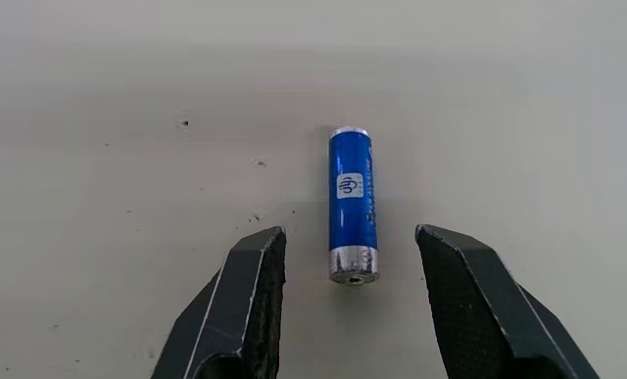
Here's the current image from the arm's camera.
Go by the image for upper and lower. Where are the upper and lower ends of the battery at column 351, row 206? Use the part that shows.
column 349, row 126 and column 354, row 285
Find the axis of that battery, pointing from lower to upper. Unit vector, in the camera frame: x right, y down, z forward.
(0.01, -0.88, 0.48)
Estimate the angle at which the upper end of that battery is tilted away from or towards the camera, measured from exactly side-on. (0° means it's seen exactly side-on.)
Away from the camera by 27°
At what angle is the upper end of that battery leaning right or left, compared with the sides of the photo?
Left by 2°
